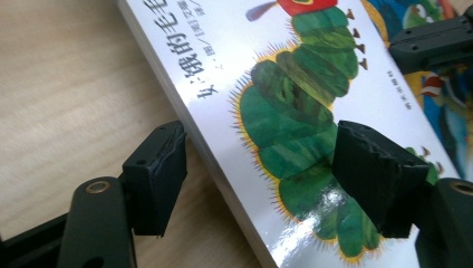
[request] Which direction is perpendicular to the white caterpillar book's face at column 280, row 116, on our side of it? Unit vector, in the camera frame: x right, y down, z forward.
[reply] x=0.36, y=-0.20, z=-0.91
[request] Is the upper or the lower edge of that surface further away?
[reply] Upper
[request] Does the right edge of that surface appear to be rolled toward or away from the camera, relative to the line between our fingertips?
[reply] Away
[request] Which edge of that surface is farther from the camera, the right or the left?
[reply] Right
